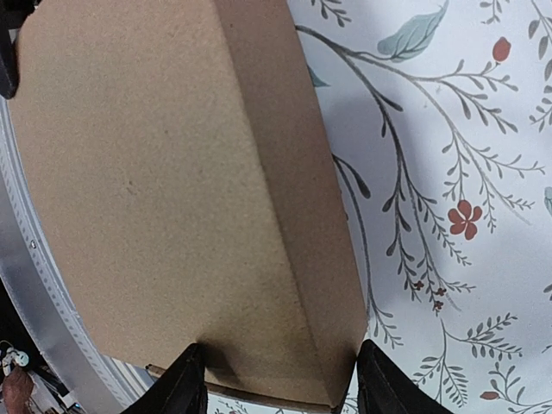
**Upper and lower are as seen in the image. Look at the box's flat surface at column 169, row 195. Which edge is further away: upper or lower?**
The lower edge.

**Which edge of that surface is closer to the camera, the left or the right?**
The right edge.

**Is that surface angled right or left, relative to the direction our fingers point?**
Left.

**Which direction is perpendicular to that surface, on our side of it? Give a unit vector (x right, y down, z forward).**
(-0.38, 0.29, -0.88)

